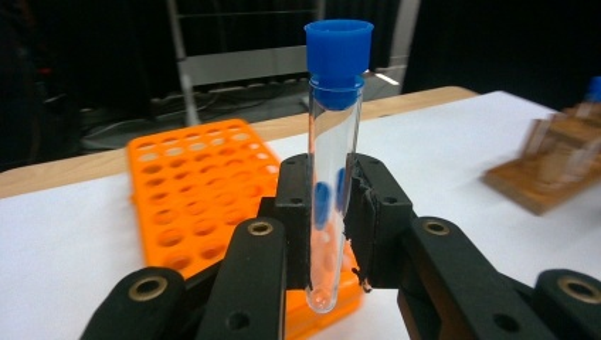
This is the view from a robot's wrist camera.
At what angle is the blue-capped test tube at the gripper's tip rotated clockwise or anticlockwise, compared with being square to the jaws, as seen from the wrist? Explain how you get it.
Ends: lower x=322, y=312; upper x=339, y=20
Axis, upper to lower (right, down, forward): x=0.00, y=0.85, z=0.53
Fingers: x=0.00, y=-0.30, z=0.95
Result: 0°
